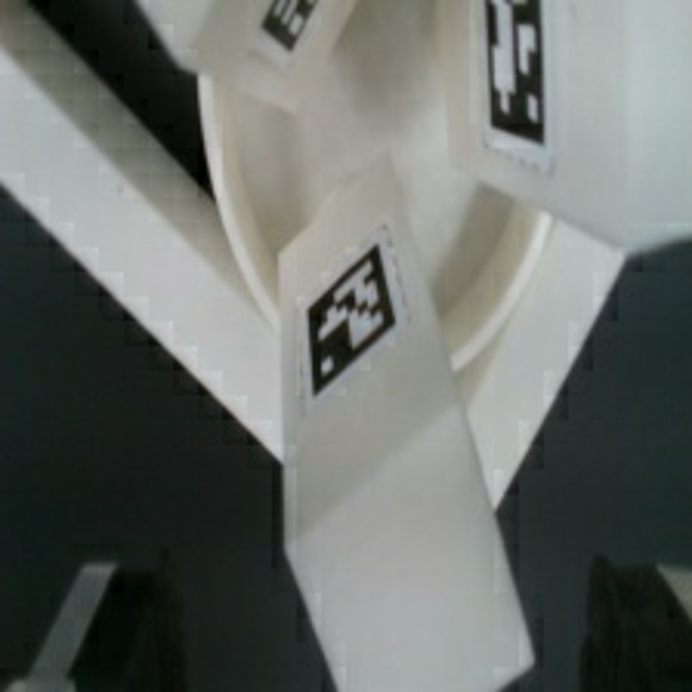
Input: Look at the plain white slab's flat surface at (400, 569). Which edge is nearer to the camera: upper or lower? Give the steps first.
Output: Normal (right, down, forward): [0.01, 0.36, -0.93]
Result: upper
